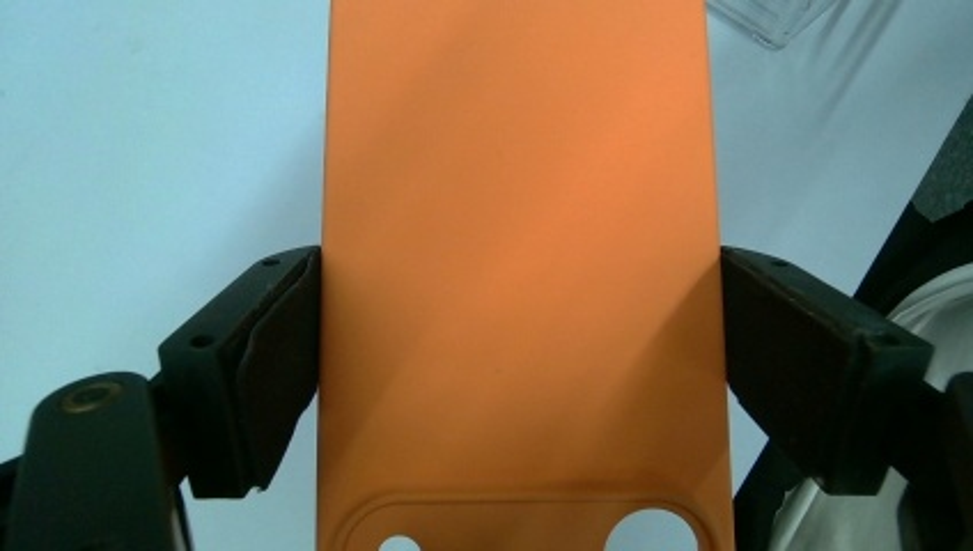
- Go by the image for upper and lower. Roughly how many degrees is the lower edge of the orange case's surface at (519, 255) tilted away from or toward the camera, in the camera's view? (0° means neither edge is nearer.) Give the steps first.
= Normal (right, down, forward): [0.03, -0.08, -1.00]
Result: Toward by 7°.
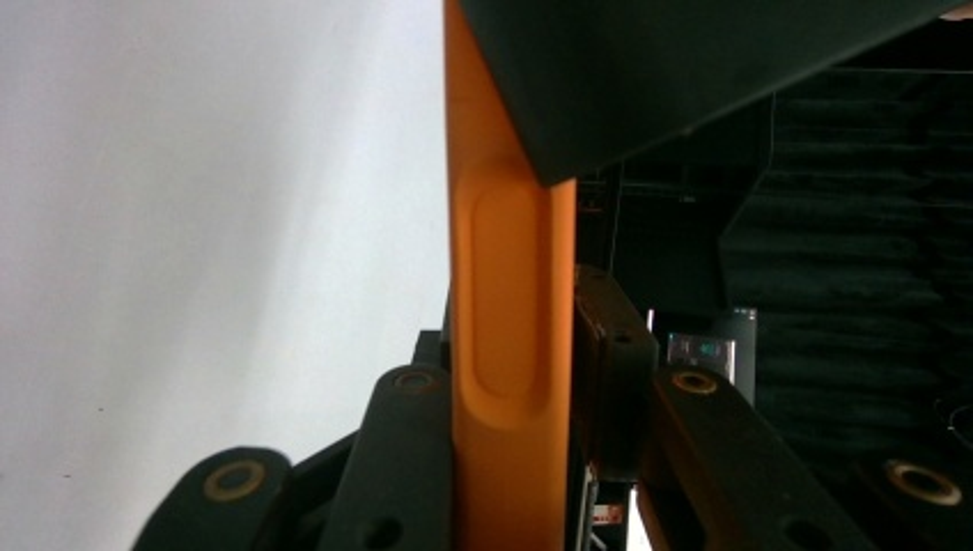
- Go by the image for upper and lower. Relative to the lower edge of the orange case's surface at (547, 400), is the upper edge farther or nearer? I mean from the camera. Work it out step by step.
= Normal (right, down, forward): [-0.01, 0.19, -0.98]
Result: Nearer.
